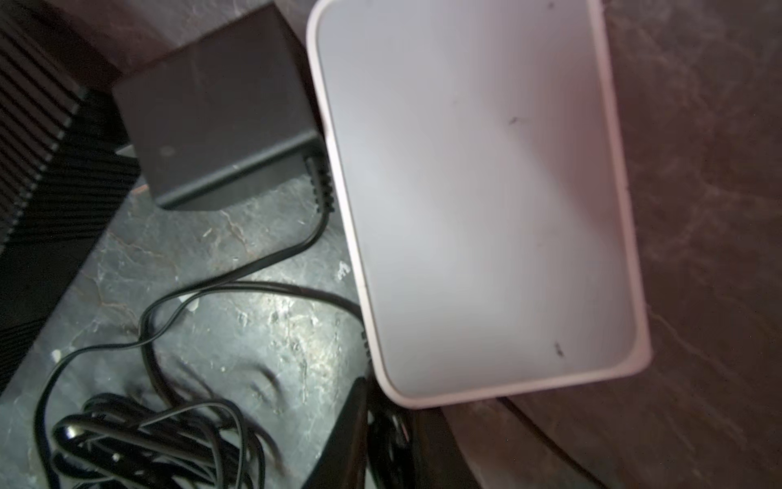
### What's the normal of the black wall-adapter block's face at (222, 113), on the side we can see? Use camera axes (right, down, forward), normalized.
(-0.07, 0.10, -0.99)

